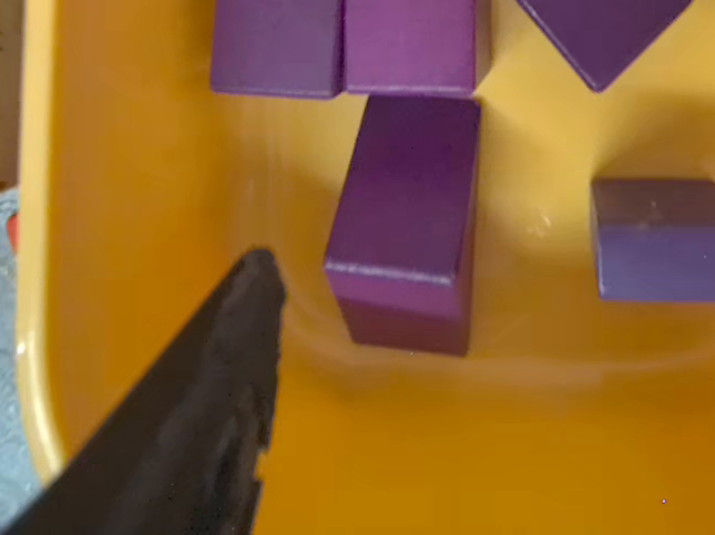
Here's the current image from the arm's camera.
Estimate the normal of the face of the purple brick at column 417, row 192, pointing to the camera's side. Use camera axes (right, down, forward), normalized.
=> x=-0.11, y=-0.36, z=-0.93
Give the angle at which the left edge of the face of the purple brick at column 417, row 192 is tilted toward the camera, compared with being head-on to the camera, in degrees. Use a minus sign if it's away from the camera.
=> -3
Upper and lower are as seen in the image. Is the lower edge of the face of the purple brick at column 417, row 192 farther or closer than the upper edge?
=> Closer.
